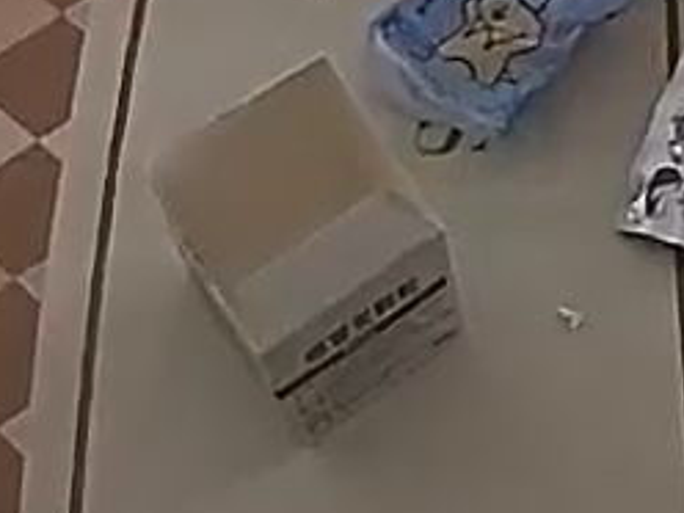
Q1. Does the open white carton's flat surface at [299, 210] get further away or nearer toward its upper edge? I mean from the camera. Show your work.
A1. Normal (right, down, forward): x=-0.11, y=-0.37, z=-0.92
Result: Further away.

